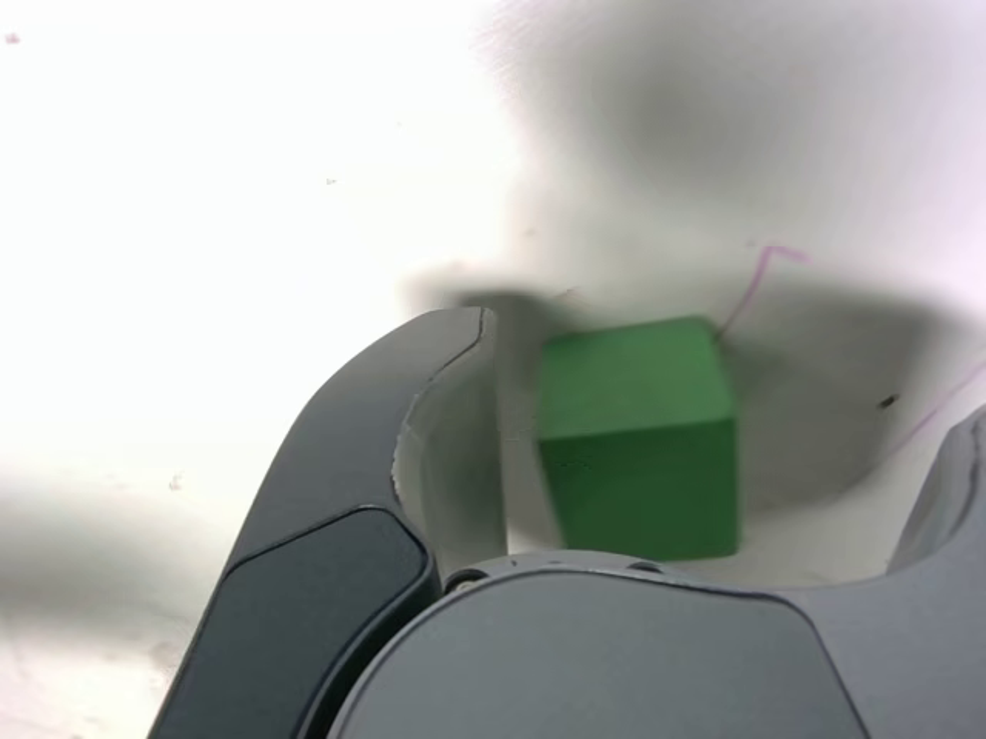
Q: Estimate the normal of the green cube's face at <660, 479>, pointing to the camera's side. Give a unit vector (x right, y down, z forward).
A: [-0.09, 0.49, -0.87]
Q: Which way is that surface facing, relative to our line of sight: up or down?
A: down
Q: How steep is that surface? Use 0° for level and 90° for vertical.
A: 5 deg
